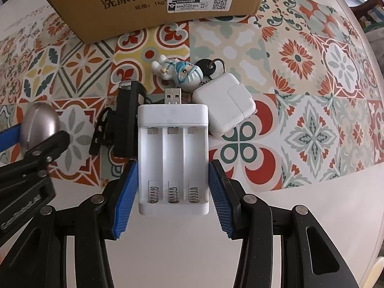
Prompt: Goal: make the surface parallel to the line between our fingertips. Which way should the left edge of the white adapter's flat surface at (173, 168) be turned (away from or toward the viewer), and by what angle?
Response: turn it 2 degrees toward the viewer

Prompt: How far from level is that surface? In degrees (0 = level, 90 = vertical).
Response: 5 degrees

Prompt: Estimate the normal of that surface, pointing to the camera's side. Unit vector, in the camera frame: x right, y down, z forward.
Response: x=0.07, y=-0.08, z=-0.99

